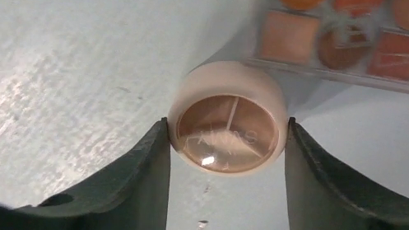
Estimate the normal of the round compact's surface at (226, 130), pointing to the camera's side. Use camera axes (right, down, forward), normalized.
x=-0.11, y=0.41, z=-0.90

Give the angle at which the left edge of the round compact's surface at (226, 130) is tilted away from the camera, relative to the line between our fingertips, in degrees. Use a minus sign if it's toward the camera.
2

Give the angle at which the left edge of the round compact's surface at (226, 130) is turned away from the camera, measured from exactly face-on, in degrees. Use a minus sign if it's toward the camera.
3

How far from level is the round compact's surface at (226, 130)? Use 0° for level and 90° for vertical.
14°.

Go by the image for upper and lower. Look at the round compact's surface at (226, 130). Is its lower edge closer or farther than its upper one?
Farther.

